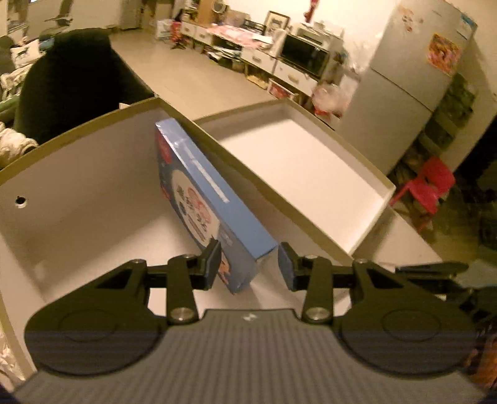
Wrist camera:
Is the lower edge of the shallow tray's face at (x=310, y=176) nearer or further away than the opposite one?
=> Nearer.
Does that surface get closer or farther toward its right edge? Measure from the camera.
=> Farther.
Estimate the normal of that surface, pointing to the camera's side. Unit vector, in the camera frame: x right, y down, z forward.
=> [0.24, -0.58, -0.78]
